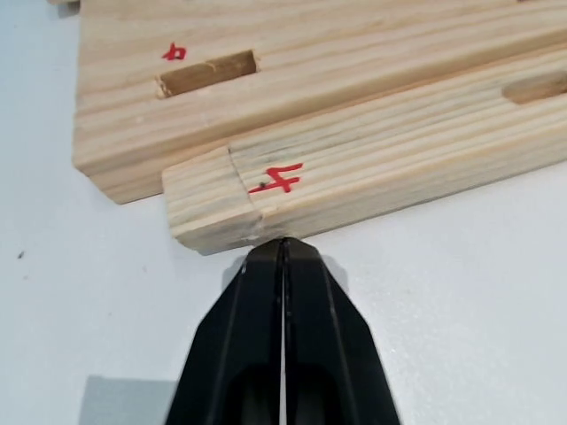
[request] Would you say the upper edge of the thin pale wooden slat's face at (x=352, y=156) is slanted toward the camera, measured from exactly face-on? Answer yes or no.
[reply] no
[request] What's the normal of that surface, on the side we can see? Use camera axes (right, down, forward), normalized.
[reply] (-0.09, -0.44, -0.90)
